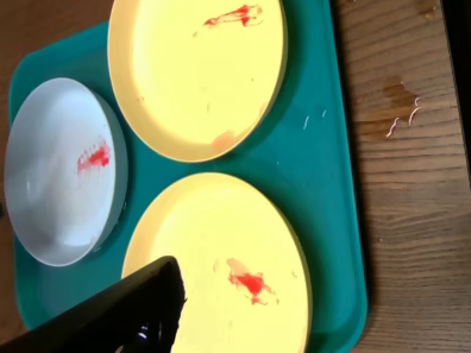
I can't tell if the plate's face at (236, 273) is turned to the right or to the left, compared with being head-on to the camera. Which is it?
Left
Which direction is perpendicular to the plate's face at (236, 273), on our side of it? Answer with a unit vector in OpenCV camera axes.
(-0.67, 0.03, -0.74)
